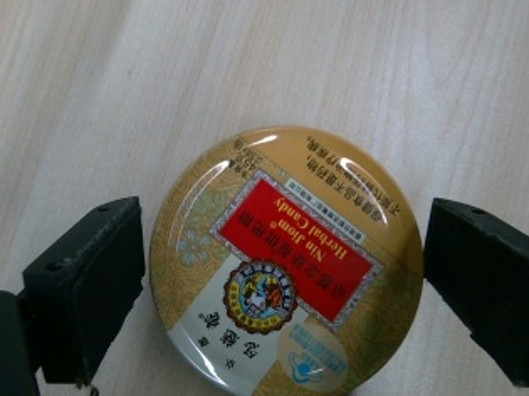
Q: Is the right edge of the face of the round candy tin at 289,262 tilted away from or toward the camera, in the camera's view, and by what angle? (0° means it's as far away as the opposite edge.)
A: 8 deg away from the camera.
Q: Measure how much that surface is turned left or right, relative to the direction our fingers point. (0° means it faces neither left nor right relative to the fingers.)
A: 2 deg right.
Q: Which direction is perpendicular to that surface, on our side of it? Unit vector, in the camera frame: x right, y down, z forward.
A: x=0.06, y=-0.10, z=-0.99
